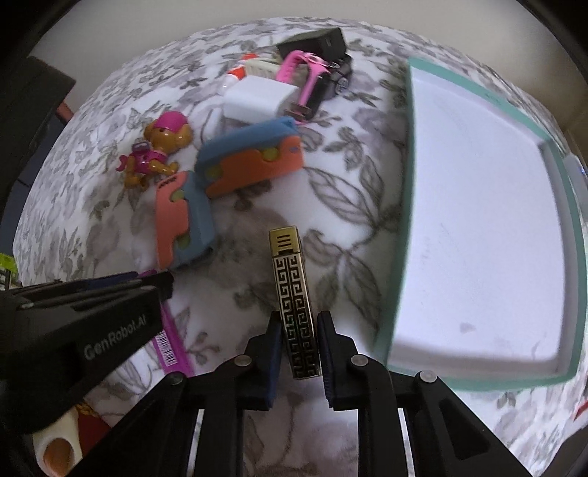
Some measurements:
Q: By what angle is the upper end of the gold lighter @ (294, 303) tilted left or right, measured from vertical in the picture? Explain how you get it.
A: Ends: upper (283, 227); lower (306, 378)
Result: 9° left
